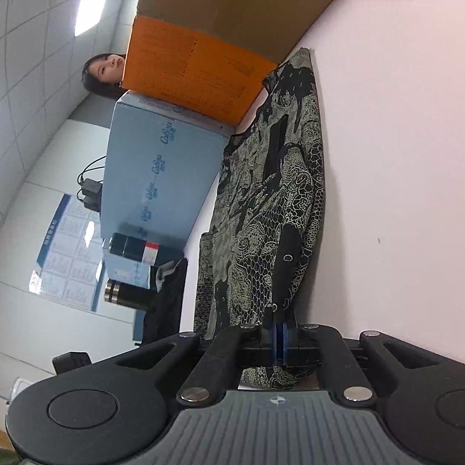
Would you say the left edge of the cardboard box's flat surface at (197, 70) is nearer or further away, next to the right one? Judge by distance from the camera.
Further away
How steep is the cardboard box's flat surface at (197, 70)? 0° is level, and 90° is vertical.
88°
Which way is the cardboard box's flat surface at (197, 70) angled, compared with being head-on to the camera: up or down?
Down
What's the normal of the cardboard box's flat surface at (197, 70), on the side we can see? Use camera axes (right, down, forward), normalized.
[-0.20, 0.89, -0.40]
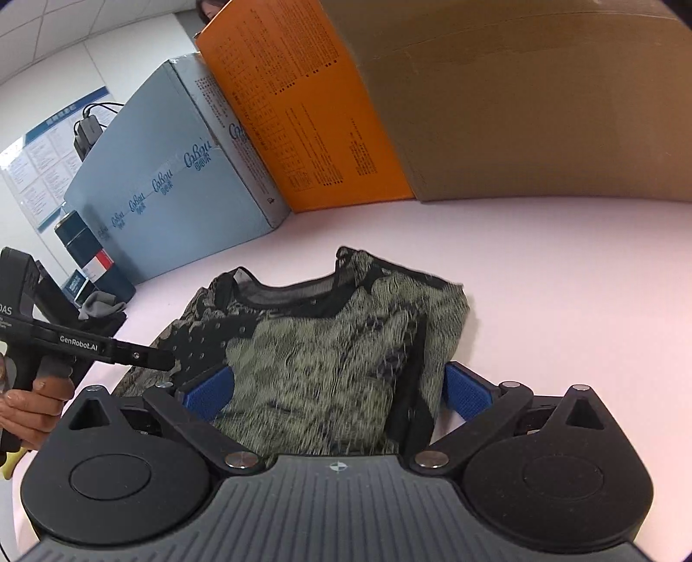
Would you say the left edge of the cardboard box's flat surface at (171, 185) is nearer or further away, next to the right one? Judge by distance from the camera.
Further away
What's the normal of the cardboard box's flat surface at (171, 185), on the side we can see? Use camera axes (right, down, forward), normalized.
[-0.24, 0.64, -0.73]
